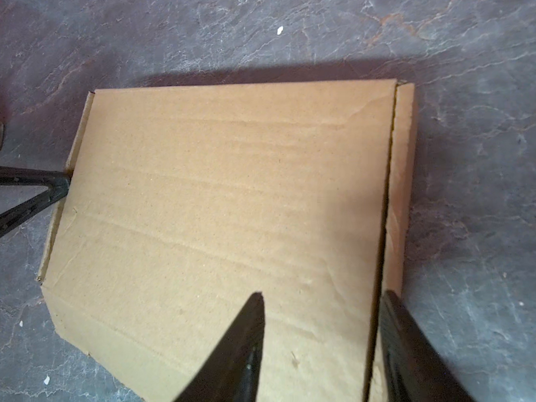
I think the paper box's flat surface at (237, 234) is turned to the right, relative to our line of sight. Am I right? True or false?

false

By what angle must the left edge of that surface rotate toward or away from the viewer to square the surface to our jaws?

turn it 23° toward the viewer

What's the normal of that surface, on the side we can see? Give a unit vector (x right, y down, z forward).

[-0.54, -0.07, -0.84]

